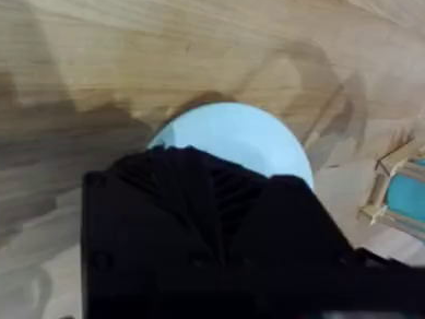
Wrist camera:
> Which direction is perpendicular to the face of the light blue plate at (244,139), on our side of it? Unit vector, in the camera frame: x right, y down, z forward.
[0.47, 0.14, -0.87]
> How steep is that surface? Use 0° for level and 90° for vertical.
32 deg
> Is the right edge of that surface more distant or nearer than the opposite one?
more distant
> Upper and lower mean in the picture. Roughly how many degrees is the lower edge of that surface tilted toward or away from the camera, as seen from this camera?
away by 6 deg
